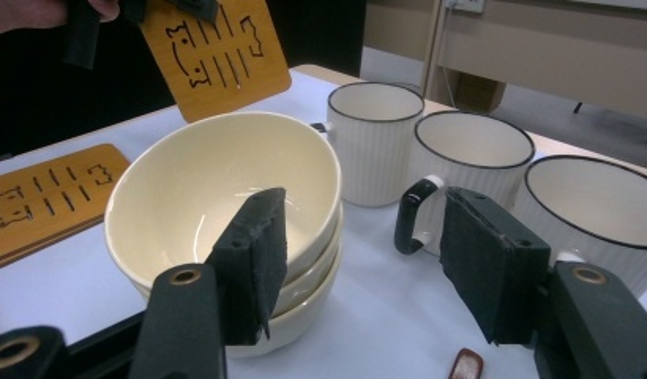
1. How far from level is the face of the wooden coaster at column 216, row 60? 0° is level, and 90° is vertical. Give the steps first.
Normal (right, down, forward): [0.48, 0.25, -0.84]
Up: [-0.01, -0.79, -0.61]
Result: 72 degrees
